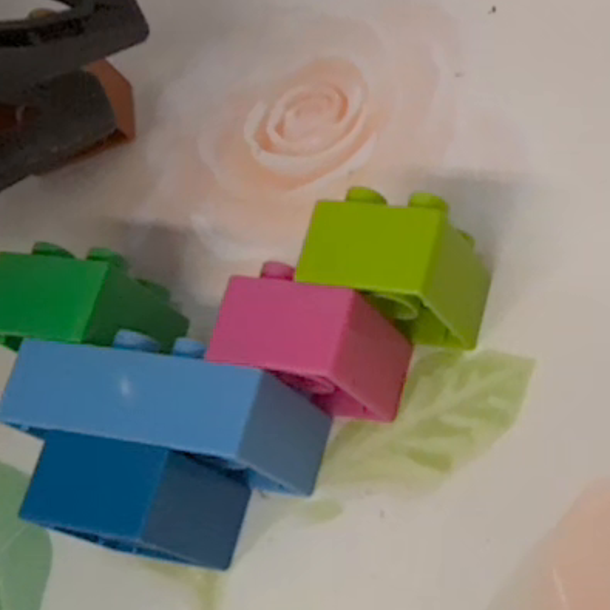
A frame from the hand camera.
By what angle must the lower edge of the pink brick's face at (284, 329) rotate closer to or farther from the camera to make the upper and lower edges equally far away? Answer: turn it farther from the camera by 22°
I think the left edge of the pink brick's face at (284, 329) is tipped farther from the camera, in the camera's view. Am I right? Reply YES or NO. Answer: YES
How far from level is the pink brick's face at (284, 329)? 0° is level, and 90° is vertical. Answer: 3°
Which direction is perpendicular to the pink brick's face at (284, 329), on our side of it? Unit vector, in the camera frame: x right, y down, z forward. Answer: x=-0.45, y=-0.35, z=-0.82
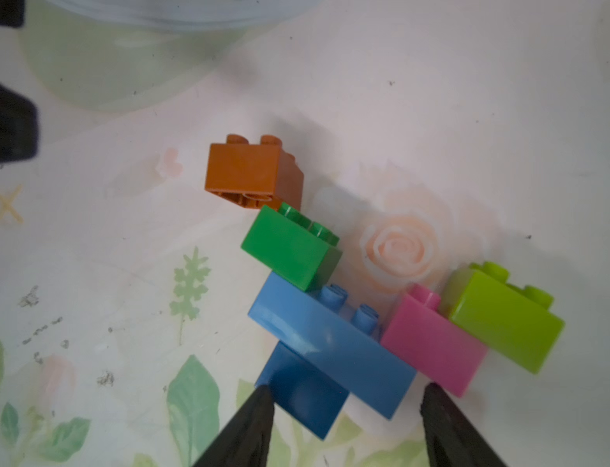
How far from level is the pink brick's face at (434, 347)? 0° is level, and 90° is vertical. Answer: 6°
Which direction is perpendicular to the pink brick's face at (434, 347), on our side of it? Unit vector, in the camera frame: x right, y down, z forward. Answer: x=-0.24, y=-0.04, z=-0.97
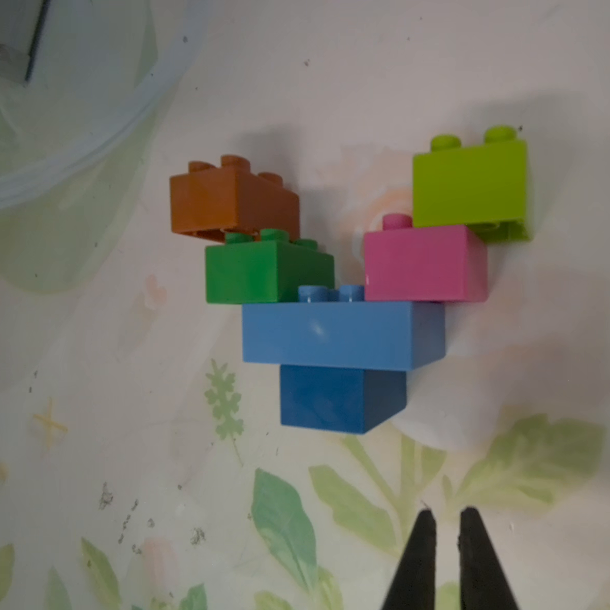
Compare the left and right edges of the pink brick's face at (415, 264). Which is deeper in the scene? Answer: the left edge
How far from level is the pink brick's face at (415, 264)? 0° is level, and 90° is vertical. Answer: 4°
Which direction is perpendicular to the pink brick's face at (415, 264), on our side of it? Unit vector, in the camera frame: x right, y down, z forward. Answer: x=-0.57, y=0.01, z=-0.82
